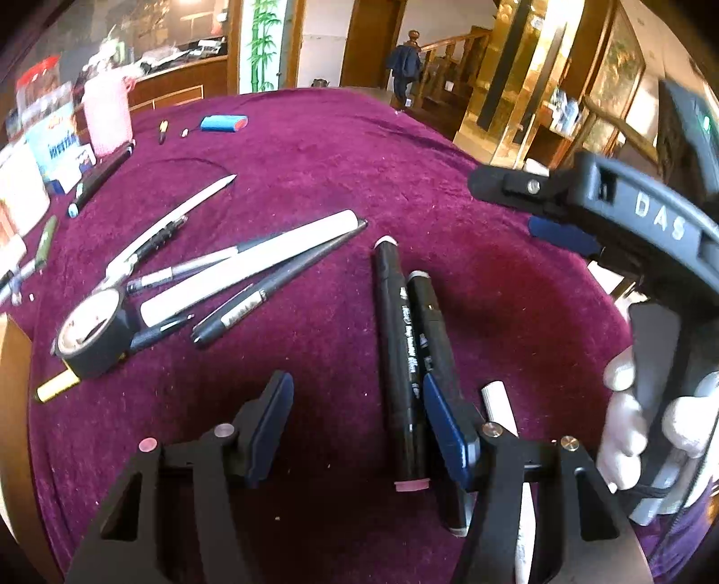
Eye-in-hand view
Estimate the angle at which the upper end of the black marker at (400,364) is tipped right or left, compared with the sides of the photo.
Left by 6 degrees
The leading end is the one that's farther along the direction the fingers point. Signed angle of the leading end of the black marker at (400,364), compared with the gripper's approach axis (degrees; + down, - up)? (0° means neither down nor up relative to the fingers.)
-38
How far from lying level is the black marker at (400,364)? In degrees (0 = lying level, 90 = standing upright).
1 degree
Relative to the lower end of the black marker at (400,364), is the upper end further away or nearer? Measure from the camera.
Further away
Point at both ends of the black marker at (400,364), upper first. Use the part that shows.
(383,236) and (411,490)
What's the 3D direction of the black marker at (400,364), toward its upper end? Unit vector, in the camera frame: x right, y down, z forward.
x=-0.03, y=-0.78, z=0.63
